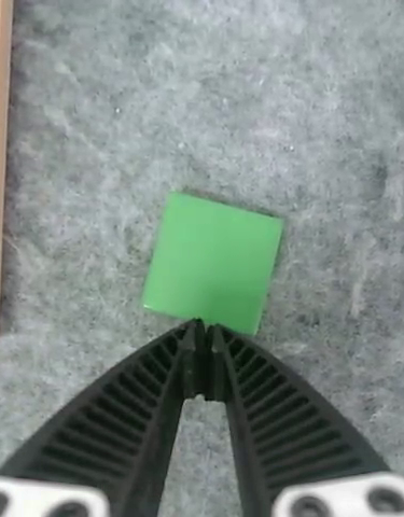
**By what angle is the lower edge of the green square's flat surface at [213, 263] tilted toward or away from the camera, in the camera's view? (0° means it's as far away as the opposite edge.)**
2 deg toward

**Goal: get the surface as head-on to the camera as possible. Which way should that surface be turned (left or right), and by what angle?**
turn it 6 deg left

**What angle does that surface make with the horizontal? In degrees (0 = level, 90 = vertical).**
1 deg

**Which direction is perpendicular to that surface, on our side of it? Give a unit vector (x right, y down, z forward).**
x=0.08, y=-0.05, z=-1.00

